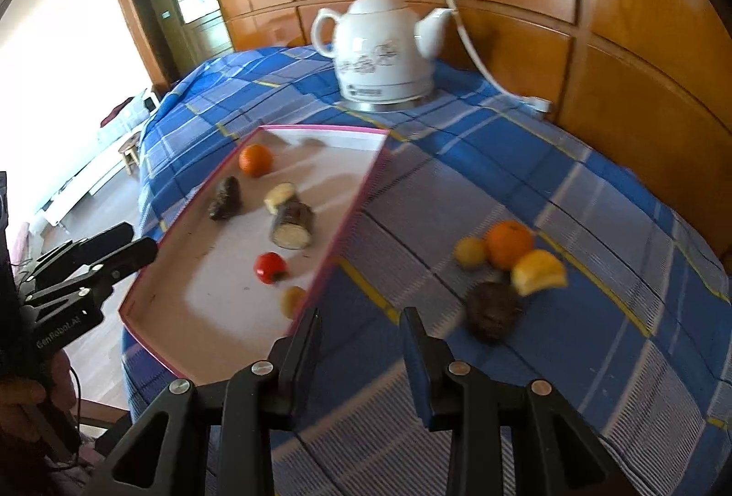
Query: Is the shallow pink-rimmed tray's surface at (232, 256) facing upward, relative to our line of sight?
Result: Yes.
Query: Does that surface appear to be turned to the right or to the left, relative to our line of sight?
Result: Left.
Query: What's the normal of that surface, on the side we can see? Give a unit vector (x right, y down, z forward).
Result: [-0.12, -0.56, -0.82]
